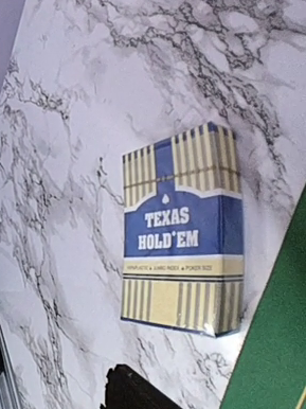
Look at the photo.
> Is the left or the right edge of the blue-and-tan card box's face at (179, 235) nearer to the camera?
the right edge
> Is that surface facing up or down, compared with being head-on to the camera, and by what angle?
up by 4 deg
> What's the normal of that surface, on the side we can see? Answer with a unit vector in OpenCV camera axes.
(-0.70, -0.10, -0.71)
